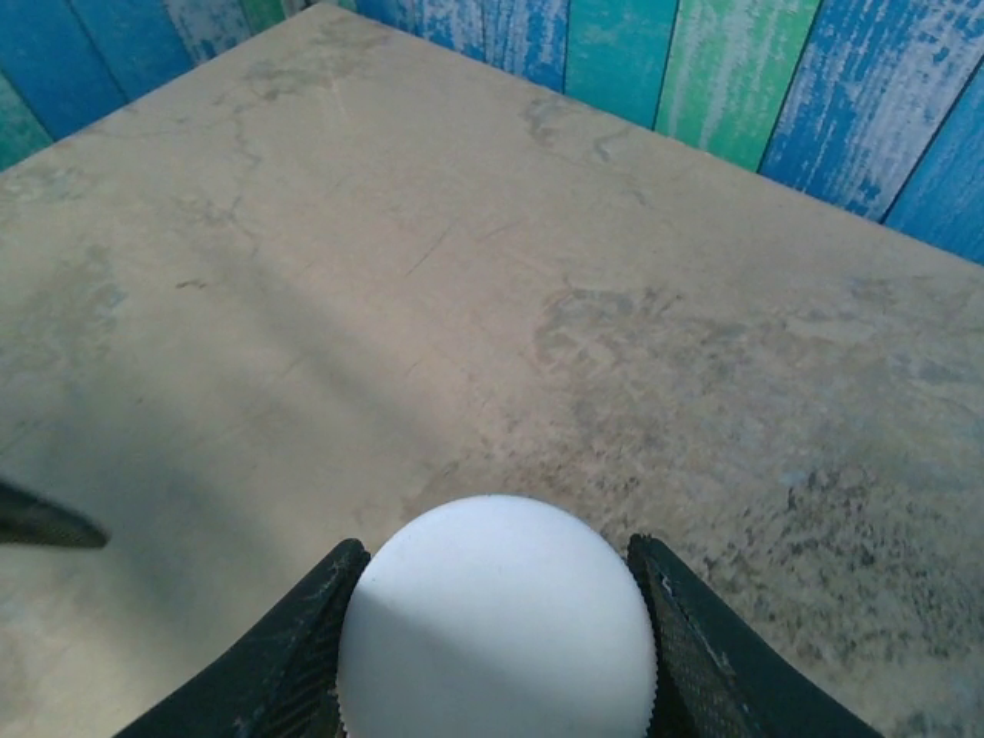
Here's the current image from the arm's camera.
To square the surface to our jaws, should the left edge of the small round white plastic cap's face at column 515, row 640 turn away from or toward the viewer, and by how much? turn it away from the viewer by 2 degrees
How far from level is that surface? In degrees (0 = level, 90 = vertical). 10 degrees
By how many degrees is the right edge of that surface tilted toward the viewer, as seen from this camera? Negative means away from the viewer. -2
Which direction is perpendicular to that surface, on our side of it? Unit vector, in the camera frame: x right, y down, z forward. (0.00, -0.43, -0.90)
